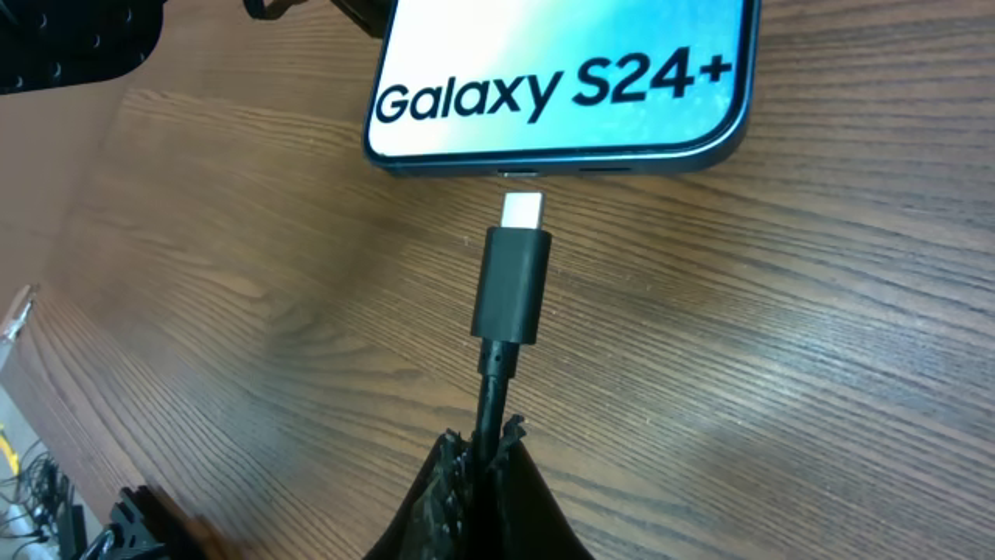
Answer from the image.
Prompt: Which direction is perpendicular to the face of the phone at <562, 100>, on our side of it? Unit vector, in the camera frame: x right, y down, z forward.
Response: x=-0.46, y=-0.19, z=-0.87

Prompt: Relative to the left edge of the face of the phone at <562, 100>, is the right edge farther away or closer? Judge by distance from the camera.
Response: closer

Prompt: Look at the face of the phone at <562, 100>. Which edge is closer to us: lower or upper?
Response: lower

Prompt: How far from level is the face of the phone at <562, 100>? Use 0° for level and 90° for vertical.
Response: 3°

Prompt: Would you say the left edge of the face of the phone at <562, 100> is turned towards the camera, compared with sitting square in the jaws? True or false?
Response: false

